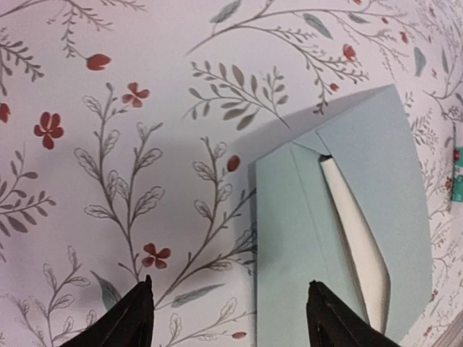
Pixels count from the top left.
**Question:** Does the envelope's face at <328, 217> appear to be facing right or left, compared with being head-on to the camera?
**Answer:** Right.

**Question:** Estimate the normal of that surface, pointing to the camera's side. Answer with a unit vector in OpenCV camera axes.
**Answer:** [0.25, 0.05, -0.97]

